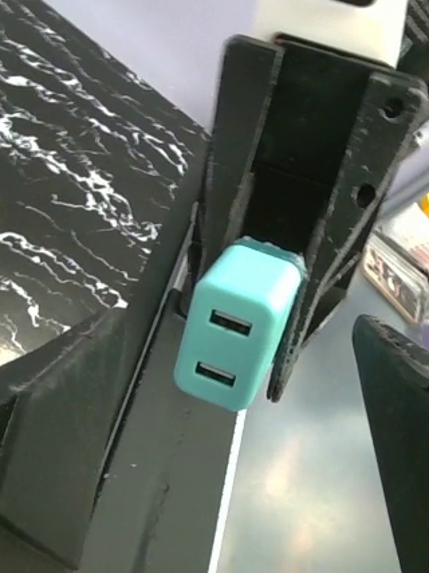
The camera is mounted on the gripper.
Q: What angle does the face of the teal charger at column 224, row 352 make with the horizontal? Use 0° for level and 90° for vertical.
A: 72°
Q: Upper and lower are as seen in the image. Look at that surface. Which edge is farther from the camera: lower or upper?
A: lower
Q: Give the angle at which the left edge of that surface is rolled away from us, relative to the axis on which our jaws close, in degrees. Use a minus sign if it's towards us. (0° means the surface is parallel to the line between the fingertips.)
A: 12
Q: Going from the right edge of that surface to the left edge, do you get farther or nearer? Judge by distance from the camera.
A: farther
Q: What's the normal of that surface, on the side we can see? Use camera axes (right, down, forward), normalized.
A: (-0.26, 0.32, -0.91)
